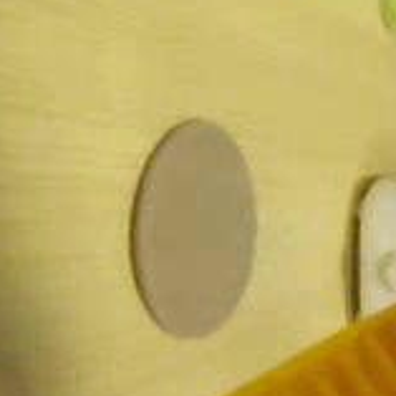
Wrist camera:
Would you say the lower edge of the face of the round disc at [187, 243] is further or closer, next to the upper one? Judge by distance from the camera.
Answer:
further
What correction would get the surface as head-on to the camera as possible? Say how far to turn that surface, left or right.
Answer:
turn it 61° left
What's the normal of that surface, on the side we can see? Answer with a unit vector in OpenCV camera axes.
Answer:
x=0.87, y=0.10, z=-0.48
